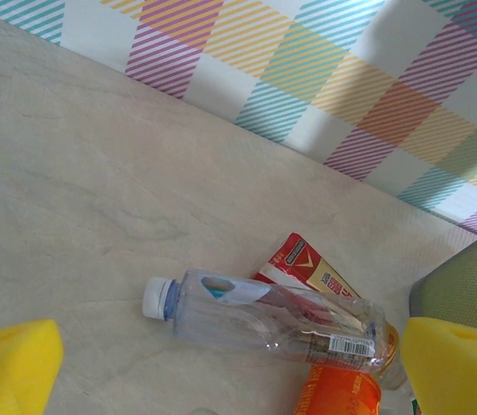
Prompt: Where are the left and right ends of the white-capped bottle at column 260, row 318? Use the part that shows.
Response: column 144, row 292 and column 387, row 345

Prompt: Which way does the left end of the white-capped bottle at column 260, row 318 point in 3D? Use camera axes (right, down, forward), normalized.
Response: (-0.98, -0.17, 0.13)

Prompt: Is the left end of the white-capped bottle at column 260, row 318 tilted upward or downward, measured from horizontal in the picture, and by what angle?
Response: Up by 12°

